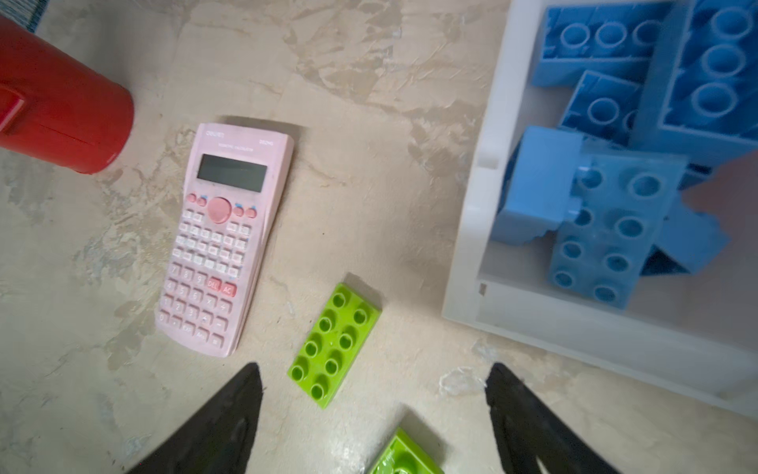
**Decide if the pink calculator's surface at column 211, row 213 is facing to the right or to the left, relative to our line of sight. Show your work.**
Normal (right, down, forward): (-0.23, -0.11, -0.97)
Result: Left.

